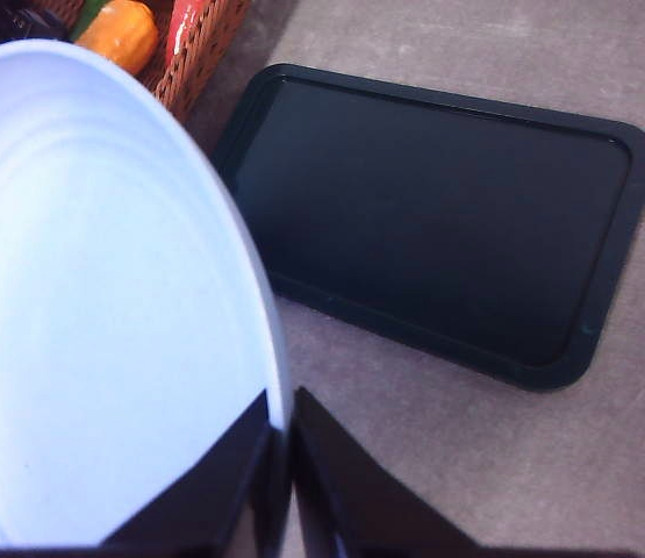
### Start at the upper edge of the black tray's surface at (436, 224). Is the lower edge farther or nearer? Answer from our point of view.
Nearer

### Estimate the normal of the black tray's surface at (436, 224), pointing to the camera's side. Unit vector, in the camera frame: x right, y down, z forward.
(-0.25, -0.33, -0.91)

